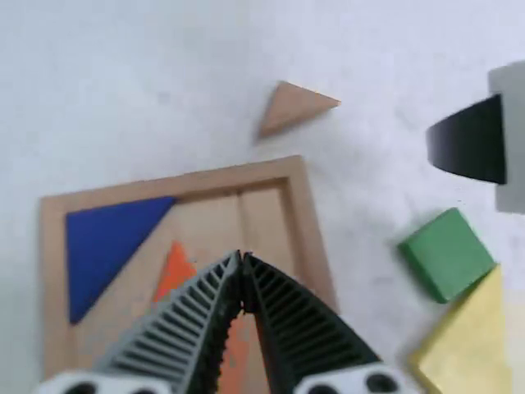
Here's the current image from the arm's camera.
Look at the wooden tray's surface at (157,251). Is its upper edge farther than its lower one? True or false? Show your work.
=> Normal (right, down, forward): [0.11, -0.31, -0.95]
Result: True.
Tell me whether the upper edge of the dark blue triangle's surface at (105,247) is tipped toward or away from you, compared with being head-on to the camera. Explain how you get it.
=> Normal (right, down, forward): [0.12, -0.27, -0.95]
Result: Away.
